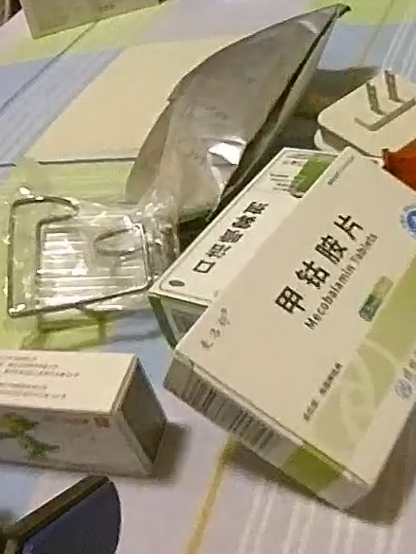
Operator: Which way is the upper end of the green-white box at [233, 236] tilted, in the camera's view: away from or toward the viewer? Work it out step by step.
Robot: Ends: upper [315, 142]; lower [153, 332]
Axis, lower to upper (right, down, forward): (0.53, -0.63, 0.56)
Result: Away
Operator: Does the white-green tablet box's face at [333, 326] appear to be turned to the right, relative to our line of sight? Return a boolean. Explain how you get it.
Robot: Normal (right, down, forward): (0.22, -0.54, -0.81)
Result: True
